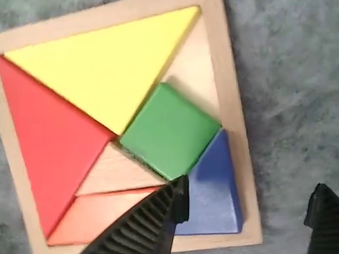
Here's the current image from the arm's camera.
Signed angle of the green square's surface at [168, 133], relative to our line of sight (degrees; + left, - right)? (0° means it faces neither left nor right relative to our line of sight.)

16

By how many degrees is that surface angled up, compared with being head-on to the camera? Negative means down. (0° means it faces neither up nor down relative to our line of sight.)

-9

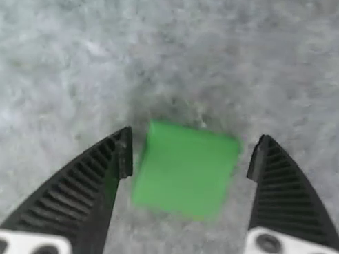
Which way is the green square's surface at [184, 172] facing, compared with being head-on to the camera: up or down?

down

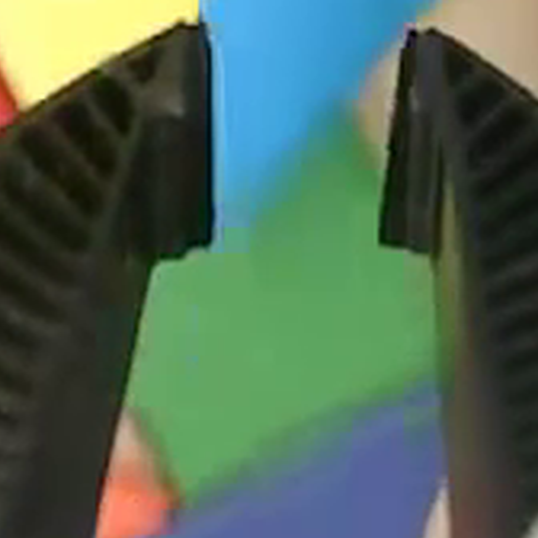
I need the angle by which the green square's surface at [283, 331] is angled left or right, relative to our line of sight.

1° right

